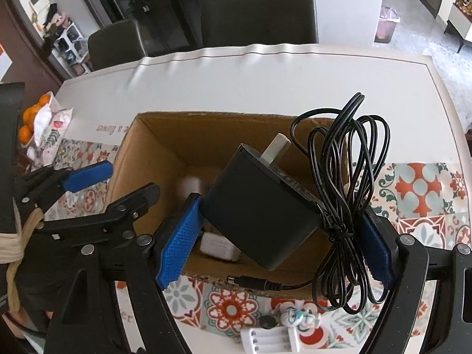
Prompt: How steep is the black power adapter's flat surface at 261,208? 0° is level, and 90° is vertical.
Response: 29°

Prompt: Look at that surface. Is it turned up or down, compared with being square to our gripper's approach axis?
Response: up

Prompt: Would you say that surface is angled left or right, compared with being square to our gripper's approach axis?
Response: left

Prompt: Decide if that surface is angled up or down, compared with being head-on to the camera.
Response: down

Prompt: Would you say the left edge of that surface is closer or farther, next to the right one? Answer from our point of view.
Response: farther

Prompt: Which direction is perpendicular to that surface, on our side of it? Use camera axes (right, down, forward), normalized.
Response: (-0.42, 0.14, -0.90)

